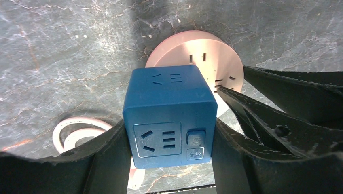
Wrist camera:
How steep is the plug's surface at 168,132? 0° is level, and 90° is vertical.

4°

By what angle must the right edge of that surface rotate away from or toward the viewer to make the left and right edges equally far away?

Turn it toward the viewer by 6°

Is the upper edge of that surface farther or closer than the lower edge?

Closer

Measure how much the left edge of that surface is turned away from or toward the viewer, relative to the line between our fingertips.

Toward by 5°

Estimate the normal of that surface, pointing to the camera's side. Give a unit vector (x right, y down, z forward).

[0.08, 0.50, -0.86]

